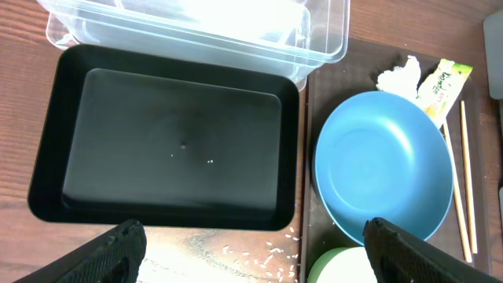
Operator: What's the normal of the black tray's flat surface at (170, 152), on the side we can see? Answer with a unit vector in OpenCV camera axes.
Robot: [0.21, -0.16, -0.97]
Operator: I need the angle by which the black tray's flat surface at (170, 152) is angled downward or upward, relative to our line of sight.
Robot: 6 degrees upward
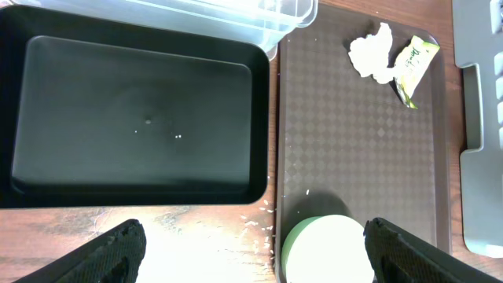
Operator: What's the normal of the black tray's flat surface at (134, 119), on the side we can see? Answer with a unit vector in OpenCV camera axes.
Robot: [0.29, -0.08, -0.95]
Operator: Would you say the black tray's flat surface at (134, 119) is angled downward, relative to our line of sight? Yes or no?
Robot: No
